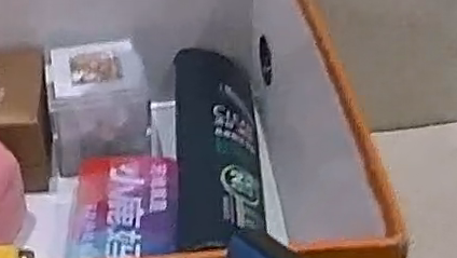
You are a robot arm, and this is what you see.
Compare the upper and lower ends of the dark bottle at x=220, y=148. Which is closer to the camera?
the lower end

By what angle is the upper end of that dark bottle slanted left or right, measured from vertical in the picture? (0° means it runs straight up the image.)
left by 4 degrees

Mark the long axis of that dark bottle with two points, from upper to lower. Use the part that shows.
x=212, y=47 and x=225, y=248

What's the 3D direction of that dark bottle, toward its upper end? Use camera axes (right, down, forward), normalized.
[-0.06, -0.69, 0.72]

